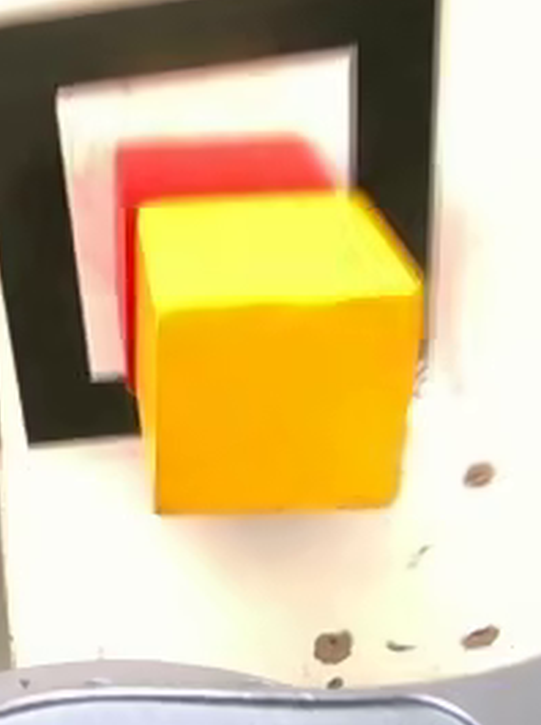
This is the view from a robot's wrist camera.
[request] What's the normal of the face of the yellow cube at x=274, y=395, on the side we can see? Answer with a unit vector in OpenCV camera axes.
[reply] (0.18, 0.48, -0.86)
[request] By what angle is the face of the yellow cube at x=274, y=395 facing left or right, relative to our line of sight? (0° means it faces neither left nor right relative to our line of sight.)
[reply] right by 12°
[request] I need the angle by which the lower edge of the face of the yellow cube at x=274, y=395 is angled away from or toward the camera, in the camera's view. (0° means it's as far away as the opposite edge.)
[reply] away by 31°
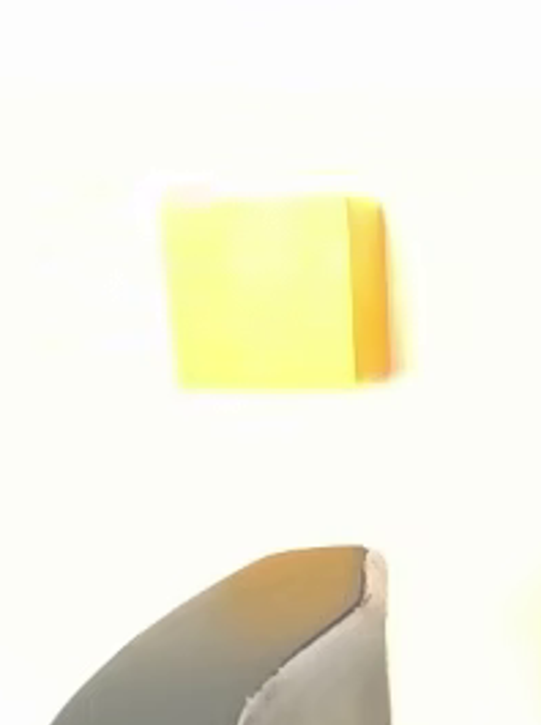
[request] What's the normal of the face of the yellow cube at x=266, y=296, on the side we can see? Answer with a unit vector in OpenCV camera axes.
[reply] (-0.28, 0.08, -0.96)
